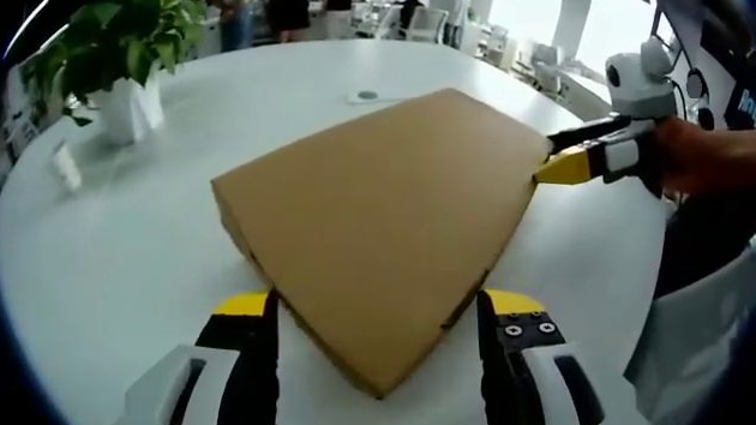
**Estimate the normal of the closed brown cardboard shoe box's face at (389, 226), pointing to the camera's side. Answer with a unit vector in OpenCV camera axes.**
[0.11, -0.64, -0.76]

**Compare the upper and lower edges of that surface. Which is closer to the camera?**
Lower.

